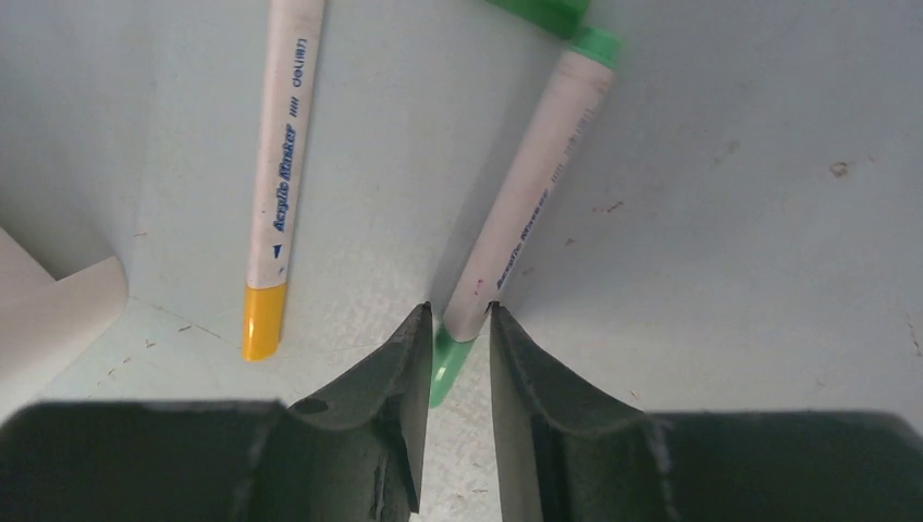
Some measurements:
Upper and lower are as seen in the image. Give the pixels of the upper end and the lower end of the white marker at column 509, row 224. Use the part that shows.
column 603, row 30 and column 423, row 402
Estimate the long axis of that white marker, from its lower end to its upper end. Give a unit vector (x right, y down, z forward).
[0.37, -0.83, -0.42]
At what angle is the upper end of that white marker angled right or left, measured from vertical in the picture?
Right by 26 degrees
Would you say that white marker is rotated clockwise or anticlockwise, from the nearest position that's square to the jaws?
Clockwise
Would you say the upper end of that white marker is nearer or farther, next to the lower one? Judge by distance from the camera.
Nearer
